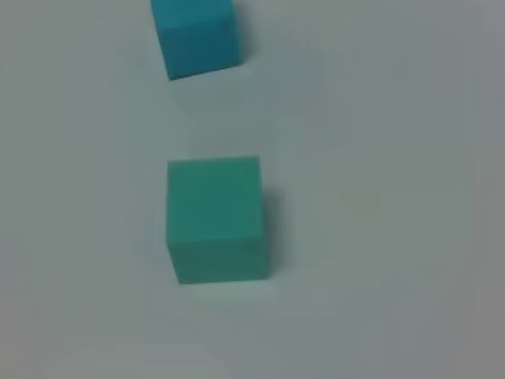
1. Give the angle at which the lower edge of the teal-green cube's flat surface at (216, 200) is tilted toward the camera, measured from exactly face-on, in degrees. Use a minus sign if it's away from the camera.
32
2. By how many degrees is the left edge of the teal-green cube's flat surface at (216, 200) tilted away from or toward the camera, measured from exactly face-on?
Away by 6°.
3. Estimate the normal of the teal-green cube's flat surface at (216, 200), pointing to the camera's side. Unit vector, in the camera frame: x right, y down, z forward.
x=-0.06, y=-0.54, z=-0.84
